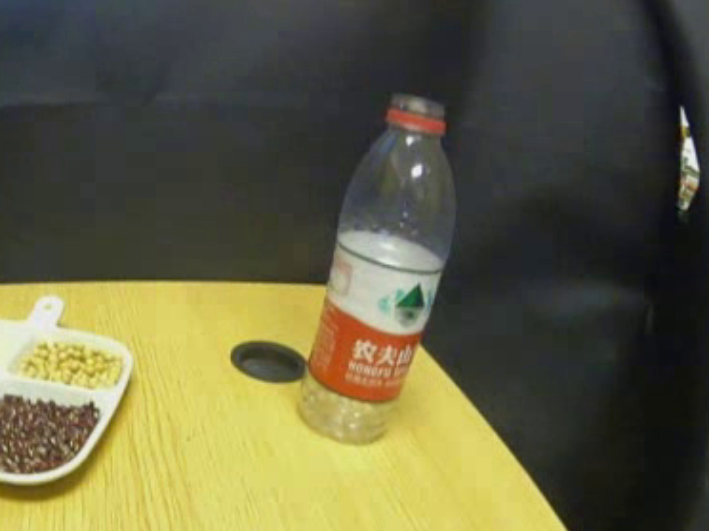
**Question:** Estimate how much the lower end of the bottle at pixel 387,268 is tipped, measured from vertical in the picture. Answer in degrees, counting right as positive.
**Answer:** -14

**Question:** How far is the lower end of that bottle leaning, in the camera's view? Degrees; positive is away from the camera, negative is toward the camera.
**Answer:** 6

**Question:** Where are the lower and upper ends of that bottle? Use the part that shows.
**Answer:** 334,438 and 418,97

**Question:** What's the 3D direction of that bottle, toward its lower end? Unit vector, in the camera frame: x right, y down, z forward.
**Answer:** [-0.24, 0.96, 0.11]

